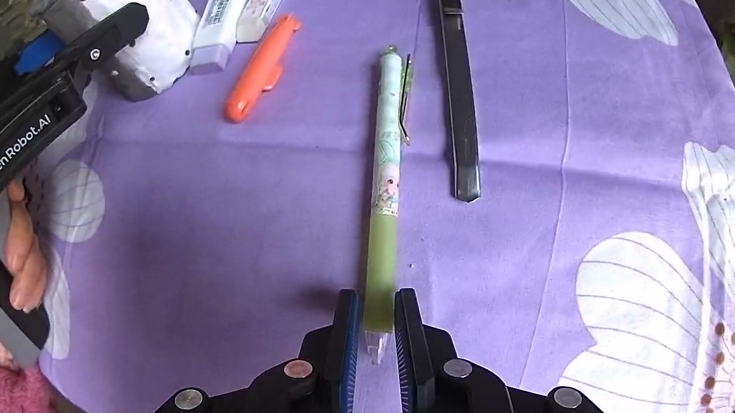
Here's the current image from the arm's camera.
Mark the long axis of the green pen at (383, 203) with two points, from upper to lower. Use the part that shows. (391, 46) and (374, 360)
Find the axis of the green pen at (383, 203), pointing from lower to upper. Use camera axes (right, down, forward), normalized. (0.07, -0.96, 0.28)
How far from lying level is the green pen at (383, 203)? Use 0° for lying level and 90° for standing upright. 0 degrees
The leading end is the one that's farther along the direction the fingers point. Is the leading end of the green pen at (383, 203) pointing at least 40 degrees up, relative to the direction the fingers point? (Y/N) Y
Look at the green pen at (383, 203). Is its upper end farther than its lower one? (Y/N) Y
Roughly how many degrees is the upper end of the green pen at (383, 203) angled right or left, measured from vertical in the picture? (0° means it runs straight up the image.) 3 degrees right
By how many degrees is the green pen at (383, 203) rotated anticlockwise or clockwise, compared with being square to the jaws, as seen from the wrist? 4 degrees clockwise
